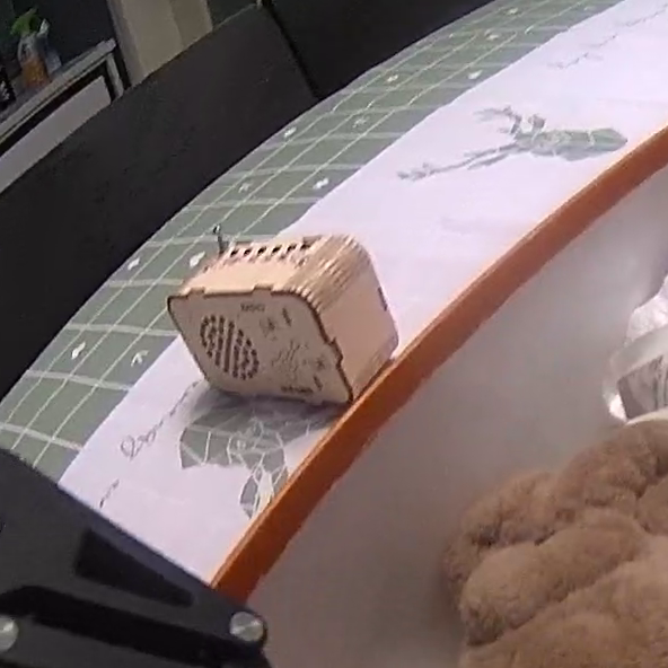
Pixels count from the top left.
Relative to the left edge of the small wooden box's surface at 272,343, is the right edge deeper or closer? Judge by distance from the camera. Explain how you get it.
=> Normal (right, down, forward): [-0.57, 0.62, -0.54]
Result: Closer.
